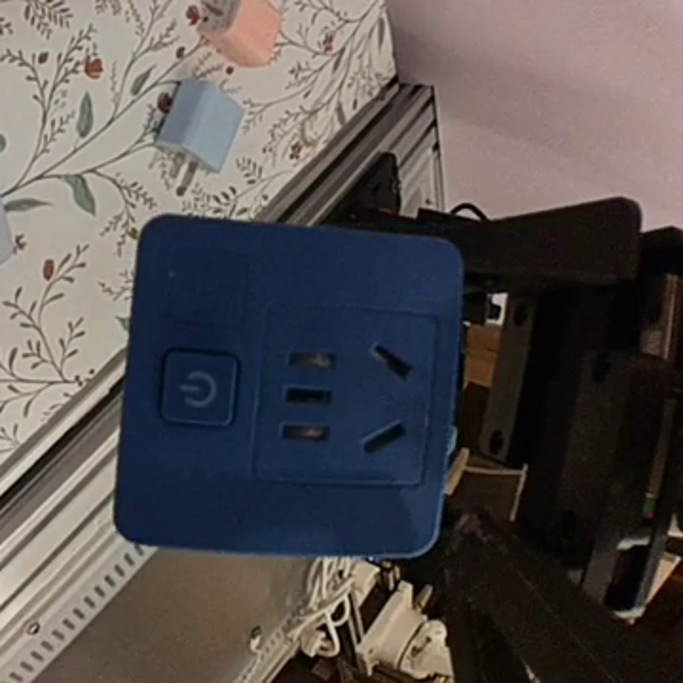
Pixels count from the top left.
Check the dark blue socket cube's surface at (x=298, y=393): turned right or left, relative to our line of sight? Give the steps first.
Normal (right, down, forward): (0.24, 0.03, -0.97)
Result: right
